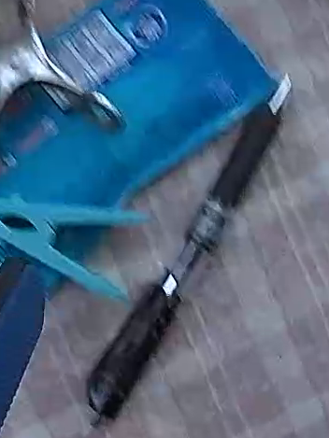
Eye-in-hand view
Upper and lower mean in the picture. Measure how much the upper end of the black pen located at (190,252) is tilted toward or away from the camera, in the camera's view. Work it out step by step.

Ends: upper (289,80); lower (87,421)
Axis, lower to upper (right, down, forward): [0.51, -0.85, 0.14]
Result: Away from the camera by 7 degrees.

